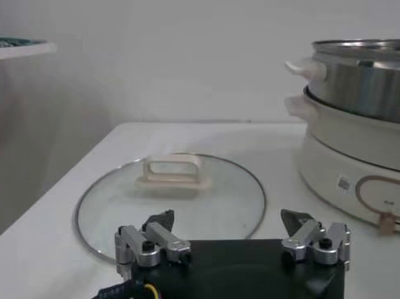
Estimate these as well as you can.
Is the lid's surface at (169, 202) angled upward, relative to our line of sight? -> Yes.
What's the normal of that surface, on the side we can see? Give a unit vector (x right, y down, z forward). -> (-0.03, -0.90, -0.44)
